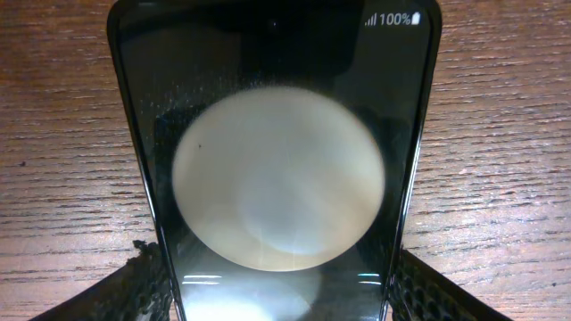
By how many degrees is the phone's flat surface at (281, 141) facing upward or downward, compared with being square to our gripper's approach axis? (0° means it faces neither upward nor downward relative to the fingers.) up by 5 degrees
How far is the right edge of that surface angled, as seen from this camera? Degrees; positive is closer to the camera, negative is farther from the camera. 1
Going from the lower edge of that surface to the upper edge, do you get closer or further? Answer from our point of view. closer
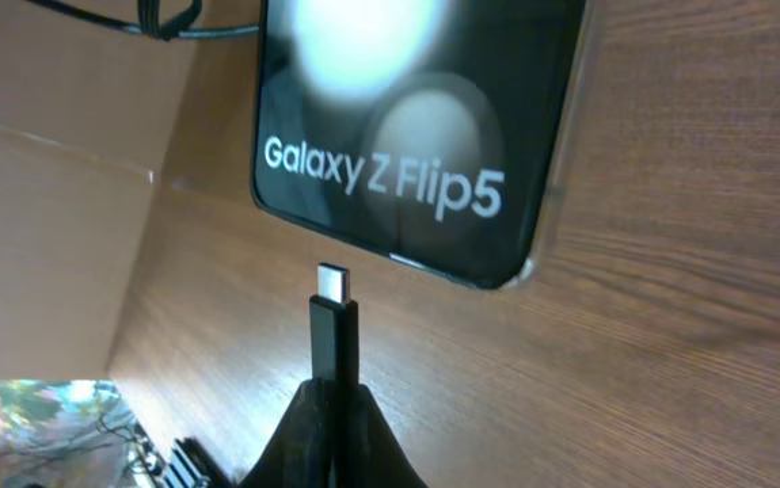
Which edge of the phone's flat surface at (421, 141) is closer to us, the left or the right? right
